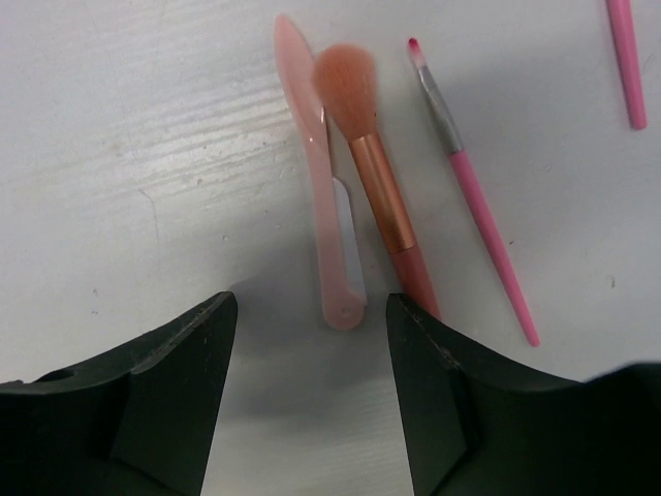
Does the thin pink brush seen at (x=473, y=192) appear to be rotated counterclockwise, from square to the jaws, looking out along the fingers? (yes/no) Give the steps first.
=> Ends: upper (x=408, y=39); lower (x=535, y=346)
Axis, lower to upper (right, down, forward): (-0.45, -0.86, -0.22)
Fingers: (0.00, -0.76, 0.65)
Result: Yes
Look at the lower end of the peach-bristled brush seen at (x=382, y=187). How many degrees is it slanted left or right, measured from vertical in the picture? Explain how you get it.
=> Ends: lower (x=428, y=319); upper (x=332, y=46)
Result: 19 deg right
